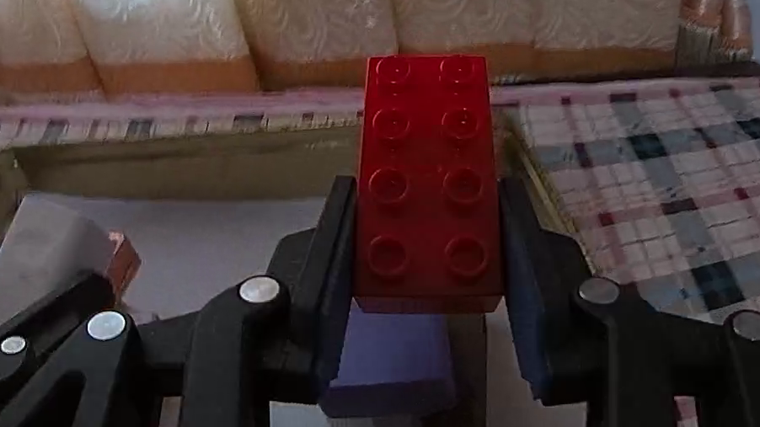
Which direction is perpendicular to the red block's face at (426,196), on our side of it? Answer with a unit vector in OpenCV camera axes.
x=-0.08, y=-0.36, z=-0.93

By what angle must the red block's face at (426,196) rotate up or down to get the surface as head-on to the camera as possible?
Turn it 23 degrees down.

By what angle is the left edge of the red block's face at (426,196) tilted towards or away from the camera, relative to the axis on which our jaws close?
1 degree away from the camera.

